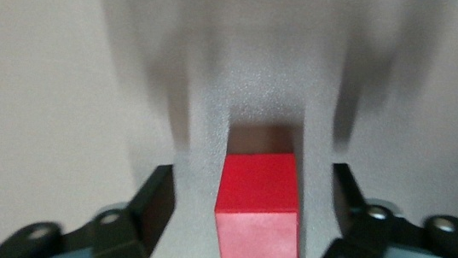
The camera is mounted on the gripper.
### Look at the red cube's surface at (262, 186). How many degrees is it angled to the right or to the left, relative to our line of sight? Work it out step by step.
Normal (right, down, forward): [-0.09, -0.78, -0.62]
Result: 3 degrees left.

